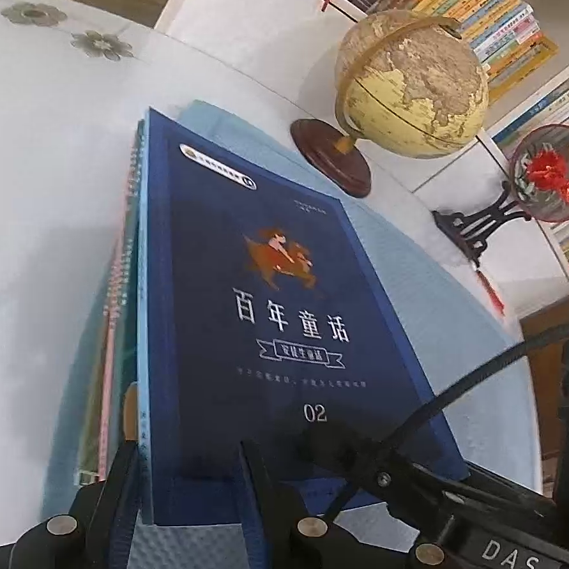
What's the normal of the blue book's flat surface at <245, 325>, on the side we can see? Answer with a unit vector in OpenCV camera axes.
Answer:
[0.61, -0.55, -0.57]
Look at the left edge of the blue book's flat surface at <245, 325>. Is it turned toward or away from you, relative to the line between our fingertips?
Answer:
toward
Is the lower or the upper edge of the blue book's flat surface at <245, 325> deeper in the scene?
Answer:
upper
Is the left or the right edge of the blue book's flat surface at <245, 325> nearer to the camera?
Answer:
left
